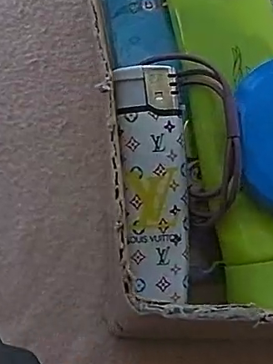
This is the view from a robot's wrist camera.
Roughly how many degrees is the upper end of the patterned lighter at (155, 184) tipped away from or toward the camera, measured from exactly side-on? 0 degrees.
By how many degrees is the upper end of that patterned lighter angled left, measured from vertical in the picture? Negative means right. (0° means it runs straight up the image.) 5
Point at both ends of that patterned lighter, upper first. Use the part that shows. (138, 64) and (160, 305)
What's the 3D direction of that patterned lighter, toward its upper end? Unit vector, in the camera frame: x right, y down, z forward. (-0.10, -0.99, 0.00)
